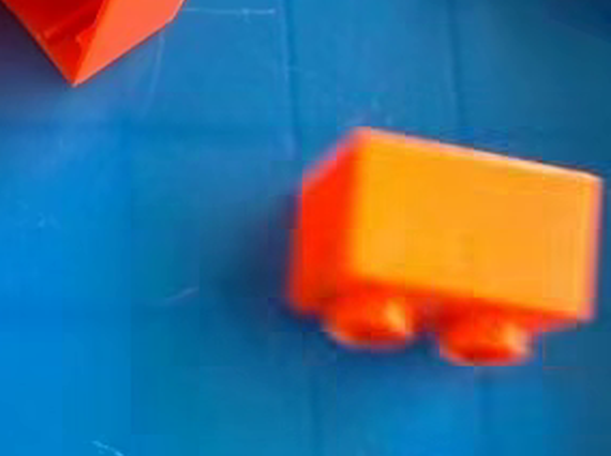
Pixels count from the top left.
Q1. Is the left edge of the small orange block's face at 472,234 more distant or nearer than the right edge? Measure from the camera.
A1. nearer

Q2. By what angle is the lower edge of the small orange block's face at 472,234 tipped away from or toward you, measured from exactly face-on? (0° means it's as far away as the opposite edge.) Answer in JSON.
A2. {"direction": "toward", "degrees": 20}

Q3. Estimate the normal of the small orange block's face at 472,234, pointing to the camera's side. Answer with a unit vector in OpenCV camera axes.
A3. (0.45, -0.30, -0.84)

